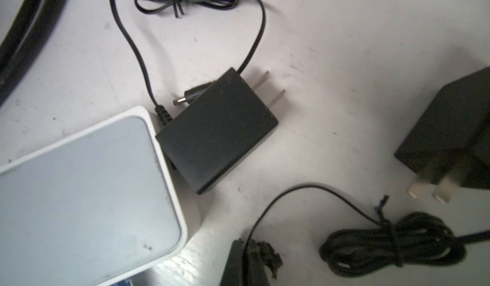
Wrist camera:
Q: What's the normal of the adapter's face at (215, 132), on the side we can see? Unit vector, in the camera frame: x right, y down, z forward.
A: [-0.04, -0.13, -0.99]
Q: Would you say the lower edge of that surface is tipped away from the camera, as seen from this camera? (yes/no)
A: no
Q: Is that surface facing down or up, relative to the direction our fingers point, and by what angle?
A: up by 32 deg
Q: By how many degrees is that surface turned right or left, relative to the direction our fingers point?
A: left by 4 deg
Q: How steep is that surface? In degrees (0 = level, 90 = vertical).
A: 0 deg
